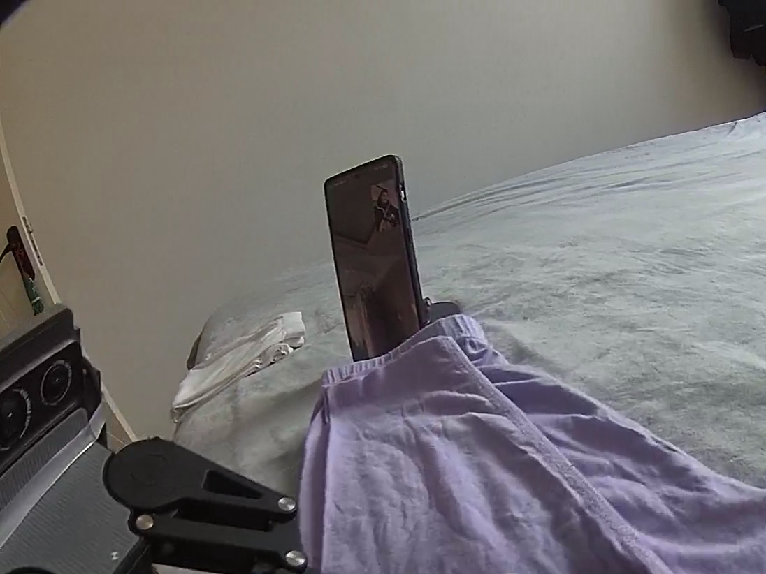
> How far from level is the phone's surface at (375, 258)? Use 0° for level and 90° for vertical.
71 deg.
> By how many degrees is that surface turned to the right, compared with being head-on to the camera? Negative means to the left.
-36
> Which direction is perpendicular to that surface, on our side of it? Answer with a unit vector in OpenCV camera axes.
x=-0.57, y=0.08, z=-0.82
